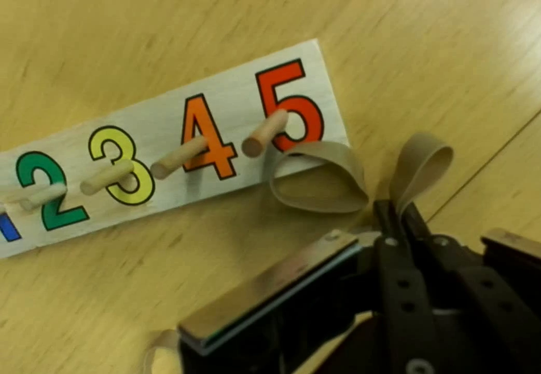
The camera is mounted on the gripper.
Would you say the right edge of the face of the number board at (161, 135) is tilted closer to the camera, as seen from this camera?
Yes.

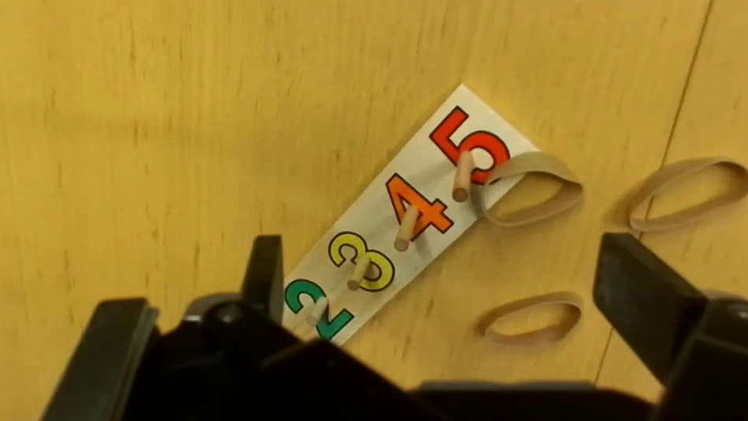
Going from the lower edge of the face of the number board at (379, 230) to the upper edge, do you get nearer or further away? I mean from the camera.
Nearer.

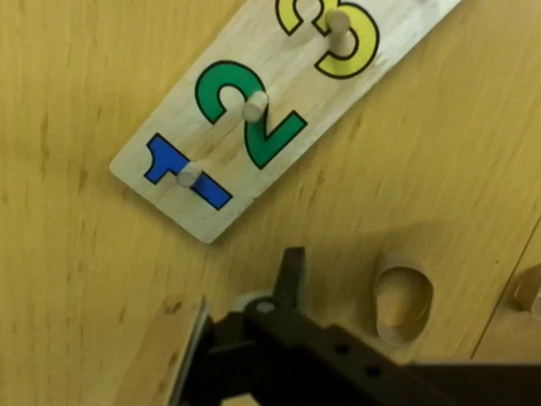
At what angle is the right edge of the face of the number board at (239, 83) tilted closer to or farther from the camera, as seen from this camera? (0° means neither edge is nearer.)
12° closer.

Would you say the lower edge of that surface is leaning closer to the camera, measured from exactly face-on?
No.

